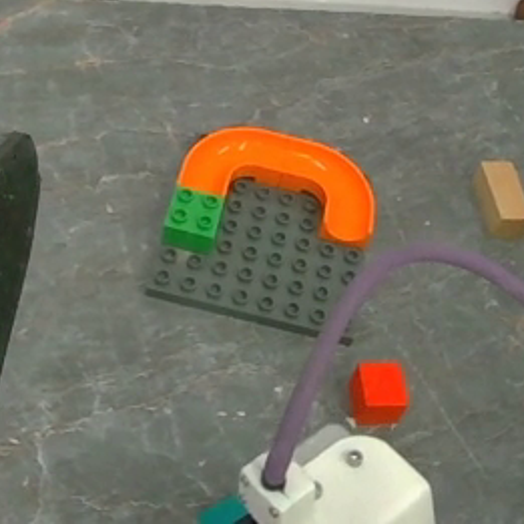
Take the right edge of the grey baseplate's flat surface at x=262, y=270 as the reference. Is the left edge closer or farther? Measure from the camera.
Closer.
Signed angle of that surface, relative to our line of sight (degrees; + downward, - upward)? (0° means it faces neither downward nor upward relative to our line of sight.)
-30
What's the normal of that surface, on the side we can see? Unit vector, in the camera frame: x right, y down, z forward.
[0.18, -0.50, -0.85]
